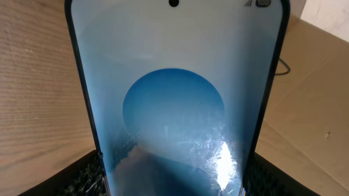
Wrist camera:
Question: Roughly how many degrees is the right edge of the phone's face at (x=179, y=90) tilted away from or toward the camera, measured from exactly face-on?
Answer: Toward by 1°.

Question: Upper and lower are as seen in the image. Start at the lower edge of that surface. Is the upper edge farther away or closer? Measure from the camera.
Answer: Closer.

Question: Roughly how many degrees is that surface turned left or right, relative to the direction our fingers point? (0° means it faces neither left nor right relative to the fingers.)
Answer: Left by 2°.

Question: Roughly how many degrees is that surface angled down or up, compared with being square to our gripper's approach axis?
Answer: Up by 4°.

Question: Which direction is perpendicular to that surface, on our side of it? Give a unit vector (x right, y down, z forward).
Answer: x=-0.05, y=0.38, z=-0.92

